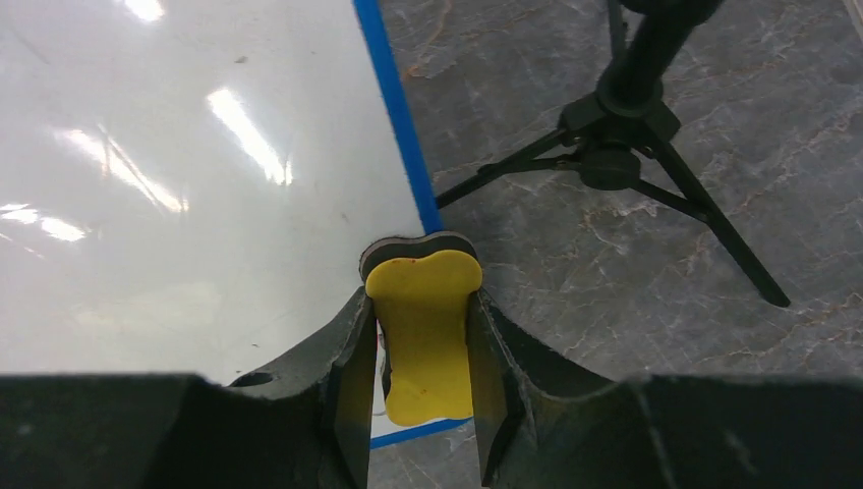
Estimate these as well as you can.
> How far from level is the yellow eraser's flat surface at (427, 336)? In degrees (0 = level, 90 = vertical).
38 deg.
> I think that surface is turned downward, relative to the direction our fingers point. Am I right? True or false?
False.
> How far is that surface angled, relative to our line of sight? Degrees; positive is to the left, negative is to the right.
-8
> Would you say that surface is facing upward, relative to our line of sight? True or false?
False.
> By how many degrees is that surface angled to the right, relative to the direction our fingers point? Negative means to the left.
8
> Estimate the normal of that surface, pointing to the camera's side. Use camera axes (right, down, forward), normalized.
[0.12, 0.39, -0.91]
